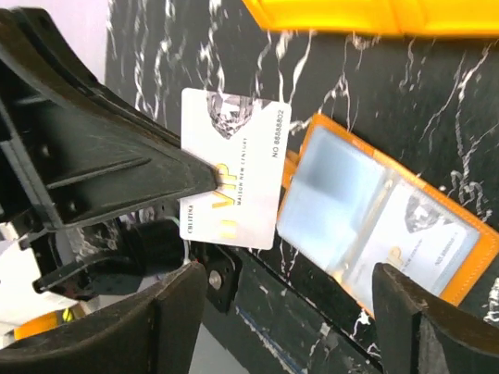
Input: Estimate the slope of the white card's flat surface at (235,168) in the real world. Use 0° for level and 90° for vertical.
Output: 46 degrees.
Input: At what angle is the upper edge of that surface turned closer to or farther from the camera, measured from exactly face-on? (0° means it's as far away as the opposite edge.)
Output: 19 degrees closer to the camera.
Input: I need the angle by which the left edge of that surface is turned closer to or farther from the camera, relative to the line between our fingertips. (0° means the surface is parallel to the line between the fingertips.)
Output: 1 degree farther from the camera.
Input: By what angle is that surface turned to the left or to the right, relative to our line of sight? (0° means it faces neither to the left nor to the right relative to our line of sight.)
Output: 10 degrees to the left.
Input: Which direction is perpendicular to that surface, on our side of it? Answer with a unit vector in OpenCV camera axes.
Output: [-0.13, 0.37, -0.92]
